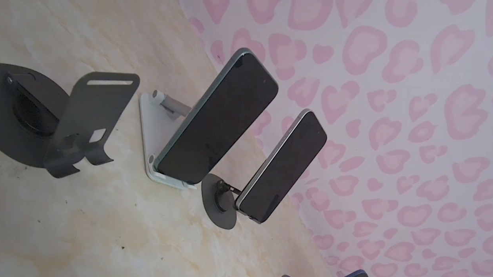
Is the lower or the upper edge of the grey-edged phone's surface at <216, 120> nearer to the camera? Upper.
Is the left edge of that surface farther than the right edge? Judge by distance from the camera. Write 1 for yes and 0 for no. 0
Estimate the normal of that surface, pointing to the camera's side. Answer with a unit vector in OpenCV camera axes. x=0.46, y=0.64, z=-0.62
